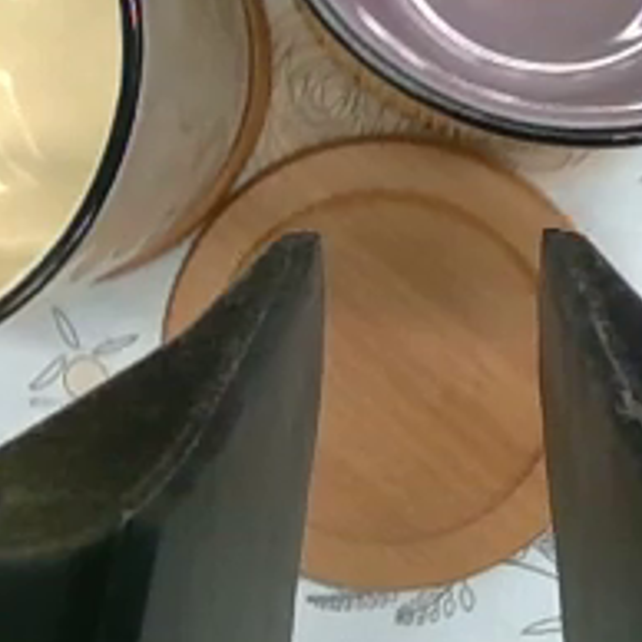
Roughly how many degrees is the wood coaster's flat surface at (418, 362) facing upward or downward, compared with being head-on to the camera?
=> 12° down.
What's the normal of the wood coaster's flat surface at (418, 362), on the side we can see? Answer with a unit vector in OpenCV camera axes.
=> x=-0.14, y=0.18, z=-0.97
